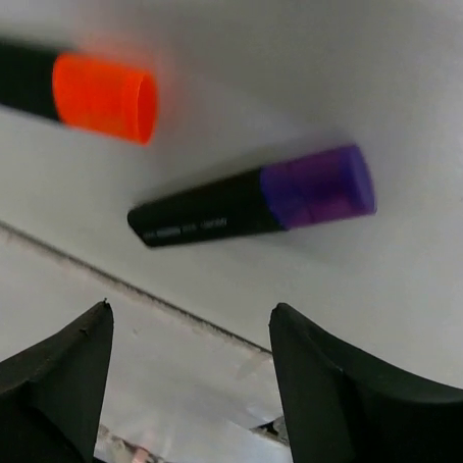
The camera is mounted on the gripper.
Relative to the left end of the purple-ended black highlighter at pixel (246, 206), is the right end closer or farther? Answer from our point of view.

closer

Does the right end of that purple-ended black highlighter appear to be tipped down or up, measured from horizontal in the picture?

up

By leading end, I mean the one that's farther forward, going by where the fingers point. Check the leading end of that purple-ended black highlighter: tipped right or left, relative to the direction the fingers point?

left

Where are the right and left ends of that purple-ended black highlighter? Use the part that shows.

(371, 178) and (130, 231)

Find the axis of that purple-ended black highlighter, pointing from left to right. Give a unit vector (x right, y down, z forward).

(0.83, -0.15, -0.54)

